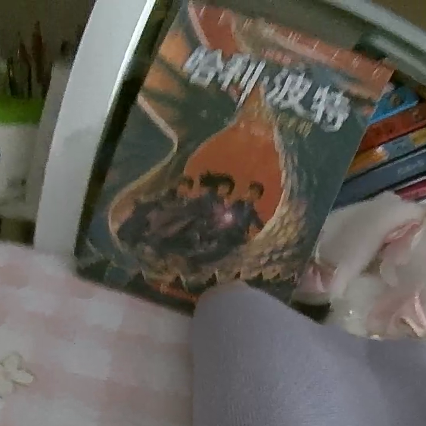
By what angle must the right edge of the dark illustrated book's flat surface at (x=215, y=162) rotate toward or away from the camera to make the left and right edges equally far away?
Turn it 9 degrees away from the camera

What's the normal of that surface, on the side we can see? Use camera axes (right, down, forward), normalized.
x=-0.17, y=-0.01, z=-0.99

